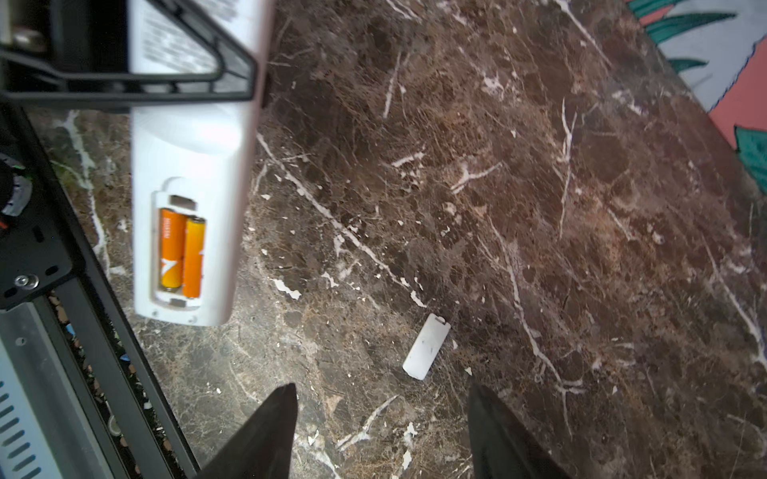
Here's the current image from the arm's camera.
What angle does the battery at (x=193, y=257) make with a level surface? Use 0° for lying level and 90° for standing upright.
28°.
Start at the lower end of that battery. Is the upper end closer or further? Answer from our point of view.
Closer.
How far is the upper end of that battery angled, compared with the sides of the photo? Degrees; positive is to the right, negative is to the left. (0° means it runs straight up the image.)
3
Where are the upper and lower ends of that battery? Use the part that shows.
(x=195, y=216) and (x=191, y=298)
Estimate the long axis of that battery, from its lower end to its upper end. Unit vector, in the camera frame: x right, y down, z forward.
[0.28, -0.92, -0.28]
